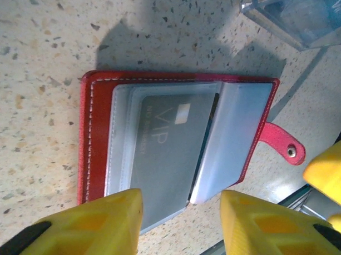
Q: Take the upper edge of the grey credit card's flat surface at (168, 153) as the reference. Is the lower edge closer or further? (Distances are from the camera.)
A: further
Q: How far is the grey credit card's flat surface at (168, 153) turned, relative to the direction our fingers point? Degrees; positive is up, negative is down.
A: -6
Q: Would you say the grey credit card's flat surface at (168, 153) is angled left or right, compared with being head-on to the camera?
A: right
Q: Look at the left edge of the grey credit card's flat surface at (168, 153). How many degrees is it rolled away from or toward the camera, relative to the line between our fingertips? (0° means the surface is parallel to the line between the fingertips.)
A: toward by 41 deg
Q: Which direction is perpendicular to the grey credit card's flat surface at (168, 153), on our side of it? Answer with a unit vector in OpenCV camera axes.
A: (0.61, 0.43, -0.66)
